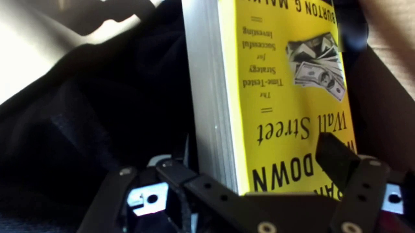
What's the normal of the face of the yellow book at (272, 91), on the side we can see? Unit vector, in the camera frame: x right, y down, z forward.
x=0.50, y=-0.06, z=-0.86
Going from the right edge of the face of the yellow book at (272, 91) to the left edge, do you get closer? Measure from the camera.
Yes
